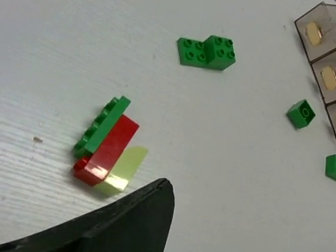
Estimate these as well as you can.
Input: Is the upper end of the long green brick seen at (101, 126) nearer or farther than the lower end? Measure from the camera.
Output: Farther
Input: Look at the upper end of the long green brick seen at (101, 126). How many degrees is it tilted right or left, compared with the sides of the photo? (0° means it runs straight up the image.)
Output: 36° right
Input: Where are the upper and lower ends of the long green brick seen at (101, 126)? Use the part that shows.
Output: (123, 96) and (77, 158)
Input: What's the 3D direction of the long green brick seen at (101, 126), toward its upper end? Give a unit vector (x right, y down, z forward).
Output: (0.45, -0.76, 0.47)
